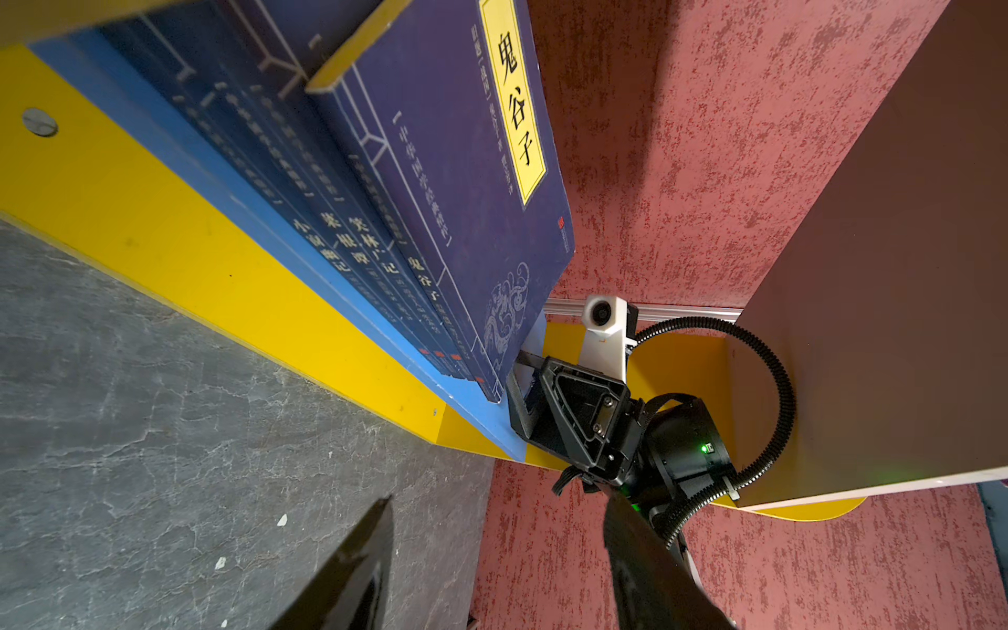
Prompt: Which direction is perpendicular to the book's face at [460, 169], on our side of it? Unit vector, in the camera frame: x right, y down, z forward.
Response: (0.84, 0.28, -0.46)

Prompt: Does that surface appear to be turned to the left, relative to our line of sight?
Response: nope

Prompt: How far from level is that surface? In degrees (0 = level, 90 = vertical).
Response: 17 degrees

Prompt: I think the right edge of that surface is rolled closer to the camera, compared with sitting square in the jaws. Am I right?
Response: nope

